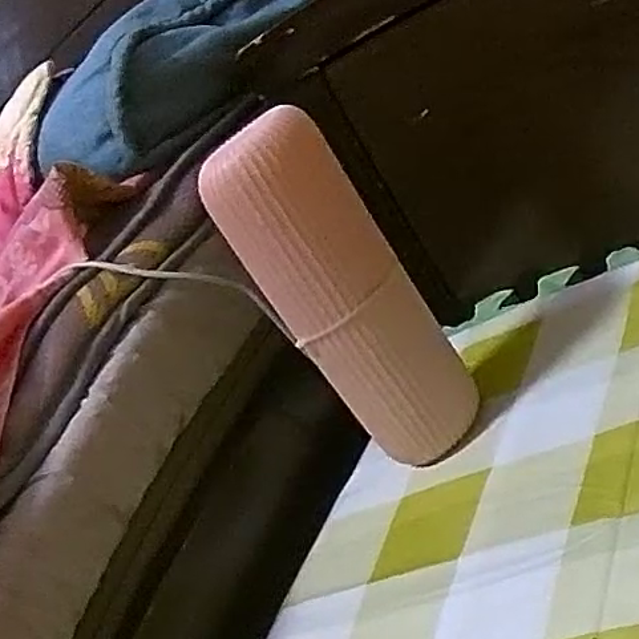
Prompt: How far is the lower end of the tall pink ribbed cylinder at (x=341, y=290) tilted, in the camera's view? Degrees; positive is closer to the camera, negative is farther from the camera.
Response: -18

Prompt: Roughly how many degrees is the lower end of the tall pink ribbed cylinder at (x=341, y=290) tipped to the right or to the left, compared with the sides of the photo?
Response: 32° to the right.

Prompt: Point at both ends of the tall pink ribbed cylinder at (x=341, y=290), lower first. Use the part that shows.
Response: (x=449, y=452) and (x=243, y=127)

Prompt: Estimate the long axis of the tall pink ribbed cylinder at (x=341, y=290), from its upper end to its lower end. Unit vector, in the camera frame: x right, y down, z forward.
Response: (0.56, 0.77, 0.31)

